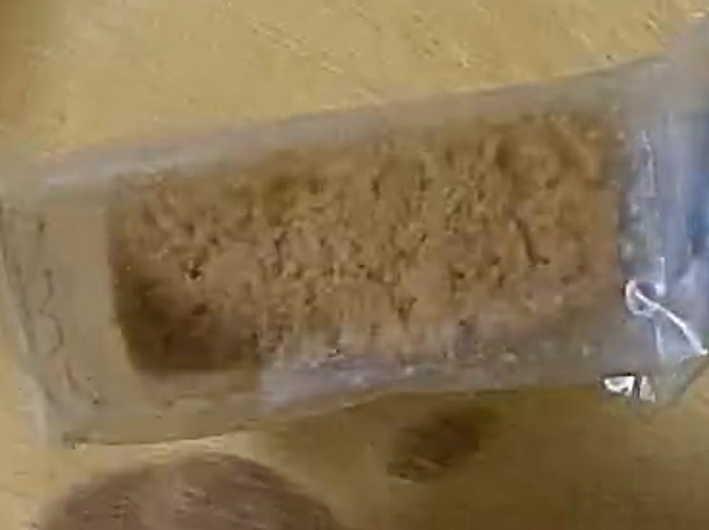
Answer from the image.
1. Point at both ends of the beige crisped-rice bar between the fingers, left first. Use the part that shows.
(111, 283) and (635, 218)
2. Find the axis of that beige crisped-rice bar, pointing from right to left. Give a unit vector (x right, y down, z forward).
[-0.99, 0.12, -0.04]
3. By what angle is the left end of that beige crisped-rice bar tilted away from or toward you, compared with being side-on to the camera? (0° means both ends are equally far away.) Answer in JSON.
{"direction": "toward", "degrees": 4}
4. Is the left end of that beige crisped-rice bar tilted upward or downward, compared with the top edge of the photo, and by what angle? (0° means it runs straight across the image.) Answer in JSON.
{"direction": "down", "degrees": 7}
